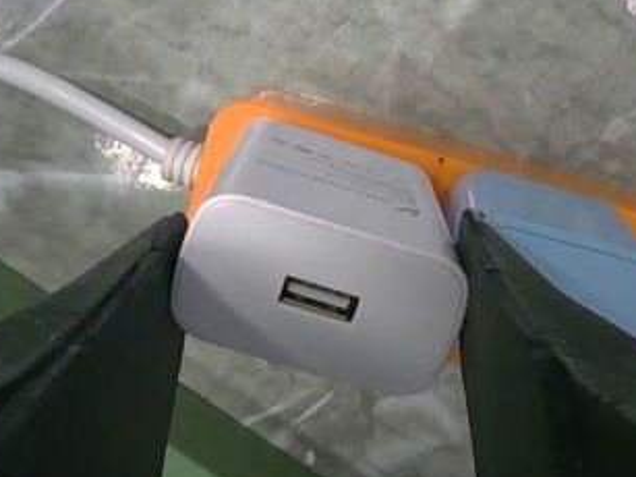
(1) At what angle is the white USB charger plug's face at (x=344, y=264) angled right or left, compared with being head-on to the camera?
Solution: right by 2 degrees
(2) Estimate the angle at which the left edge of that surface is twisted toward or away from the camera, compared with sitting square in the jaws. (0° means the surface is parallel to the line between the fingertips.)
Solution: toward by 2 degrees
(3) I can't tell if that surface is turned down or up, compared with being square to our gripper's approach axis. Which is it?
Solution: up
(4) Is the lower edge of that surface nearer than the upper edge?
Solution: nope
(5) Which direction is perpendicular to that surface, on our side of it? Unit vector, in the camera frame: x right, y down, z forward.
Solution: (-0.01, 0.32, -0.95)
